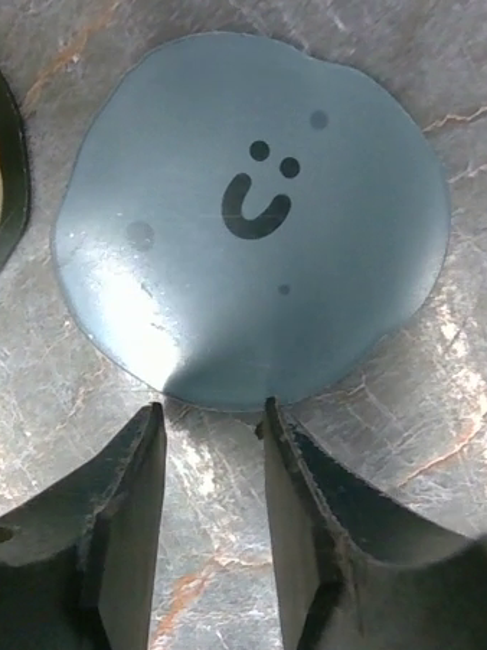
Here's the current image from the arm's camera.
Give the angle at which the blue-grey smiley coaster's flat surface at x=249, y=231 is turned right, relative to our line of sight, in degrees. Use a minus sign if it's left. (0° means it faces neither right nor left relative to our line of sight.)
-10
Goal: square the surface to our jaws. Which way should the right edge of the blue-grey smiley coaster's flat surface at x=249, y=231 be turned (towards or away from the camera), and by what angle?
turn it away from the camera by 12°
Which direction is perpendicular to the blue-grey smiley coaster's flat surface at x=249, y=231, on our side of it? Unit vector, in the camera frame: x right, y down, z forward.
(-0.18, 0.22, -0.96)
